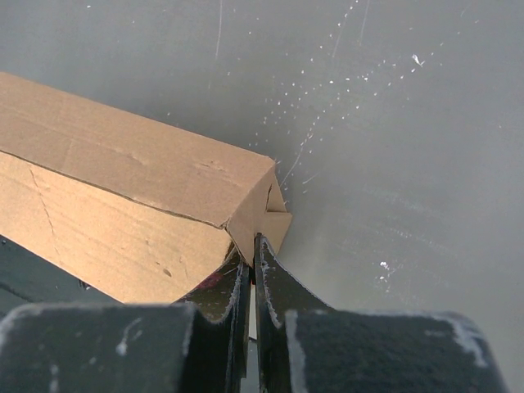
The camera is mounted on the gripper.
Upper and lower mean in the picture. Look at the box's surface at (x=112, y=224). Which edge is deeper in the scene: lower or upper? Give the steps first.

Normal (right, down, forward): [-0.32, 0.20, -0.92]
Result: Lower.

